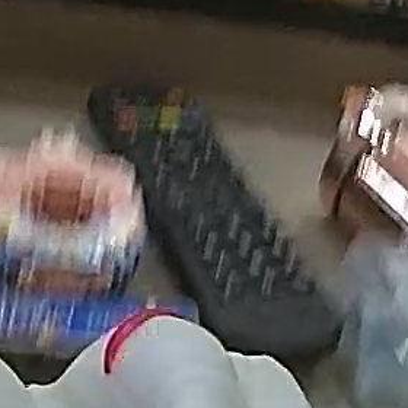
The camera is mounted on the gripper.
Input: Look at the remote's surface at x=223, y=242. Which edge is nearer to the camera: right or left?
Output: Left
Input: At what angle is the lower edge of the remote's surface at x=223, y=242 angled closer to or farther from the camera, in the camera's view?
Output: 52° closer
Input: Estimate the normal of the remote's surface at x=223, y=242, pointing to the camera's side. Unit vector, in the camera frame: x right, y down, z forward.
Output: [0.20, -0.79, -0.58]
